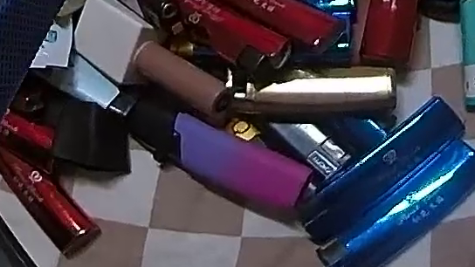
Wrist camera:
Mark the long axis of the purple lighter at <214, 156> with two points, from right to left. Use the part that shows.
<302, 195> and <129, 110>

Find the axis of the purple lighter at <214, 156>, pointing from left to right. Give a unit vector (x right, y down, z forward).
[0.84, 0.41, -0.36]

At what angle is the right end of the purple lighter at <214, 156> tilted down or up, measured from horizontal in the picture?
26° down

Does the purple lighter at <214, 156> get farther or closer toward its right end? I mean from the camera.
Closer

